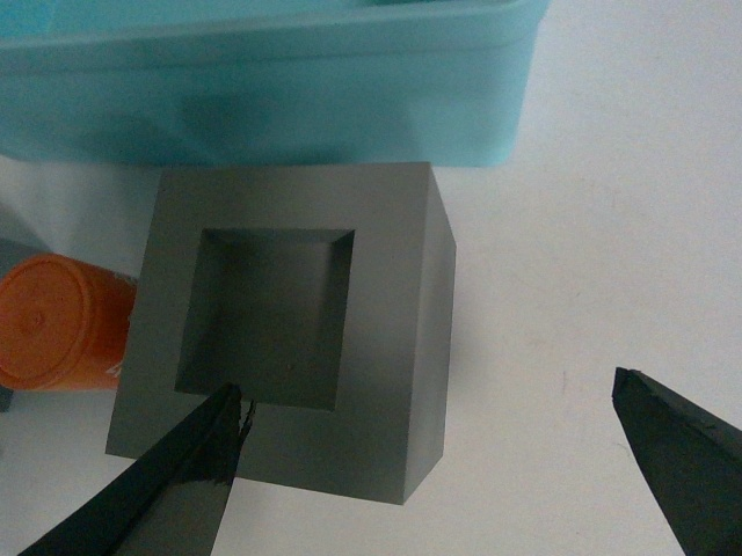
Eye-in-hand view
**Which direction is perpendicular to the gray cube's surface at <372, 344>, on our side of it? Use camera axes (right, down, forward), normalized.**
x=-0.26, y=-0.24, z=-0.93

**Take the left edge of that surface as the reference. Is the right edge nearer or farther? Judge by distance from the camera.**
nearer

